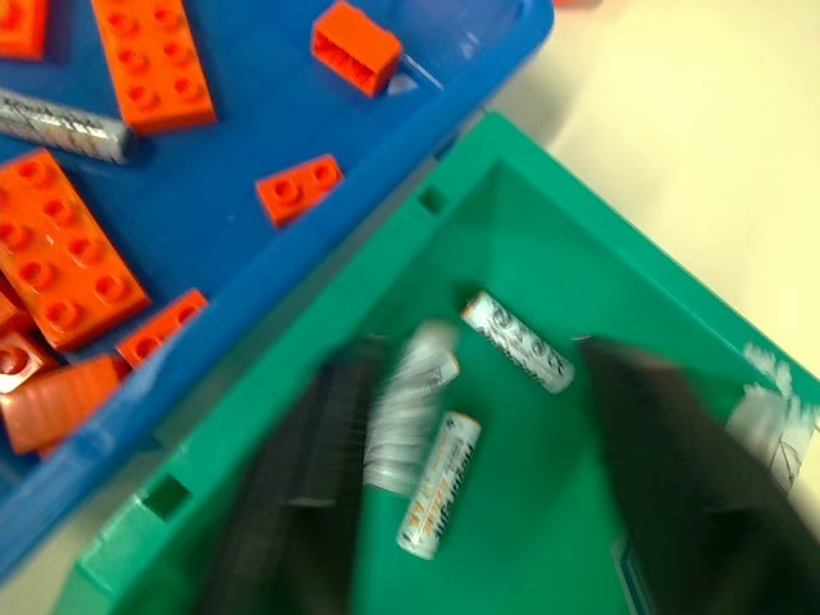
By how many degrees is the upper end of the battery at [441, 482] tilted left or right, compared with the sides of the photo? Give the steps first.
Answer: Ends: upper [467, 416]; lower [412, 553]
Result: 22° right
